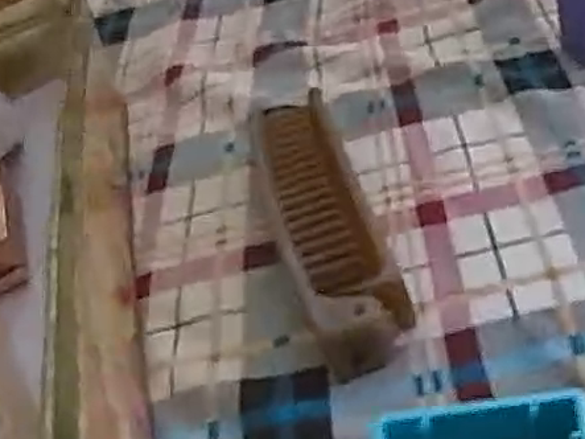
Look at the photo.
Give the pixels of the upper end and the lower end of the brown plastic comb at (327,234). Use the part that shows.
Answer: (279,100) and (379,367)
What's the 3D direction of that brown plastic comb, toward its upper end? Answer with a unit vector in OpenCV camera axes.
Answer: (-0.19, -0.57, 0.80)
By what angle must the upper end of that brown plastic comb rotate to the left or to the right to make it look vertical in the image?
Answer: turn it to the right by 21°
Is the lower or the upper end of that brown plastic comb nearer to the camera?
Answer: the lower end
